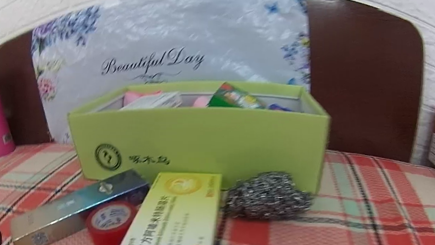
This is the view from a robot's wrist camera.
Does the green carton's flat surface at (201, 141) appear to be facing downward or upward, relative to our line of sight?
Down.
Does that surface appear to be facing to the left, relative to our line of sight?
Yes.
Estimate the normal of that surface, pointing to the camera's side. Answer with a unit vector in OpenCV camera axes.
(-0.16, 0.32, -0.93)
